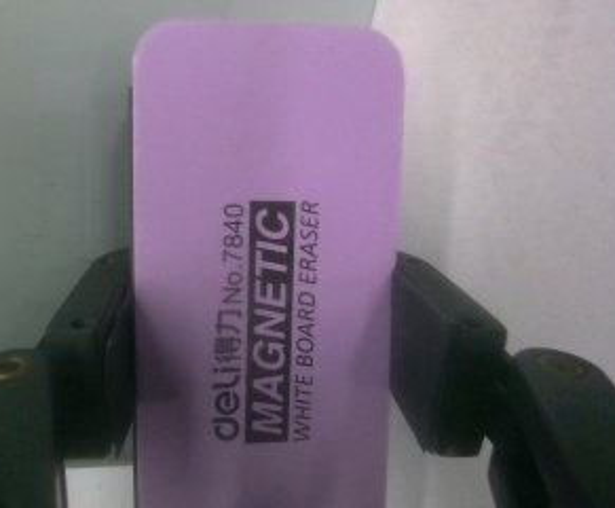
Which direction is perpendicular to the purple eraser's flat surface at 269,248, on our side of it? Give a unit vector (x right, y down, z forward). x=0.21, y=0.10, z=-0.97
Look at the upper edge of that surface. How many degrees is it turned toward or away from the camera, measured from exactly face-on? 5° toward
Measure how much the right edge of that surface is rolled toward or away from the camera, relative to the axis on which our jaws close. 0°
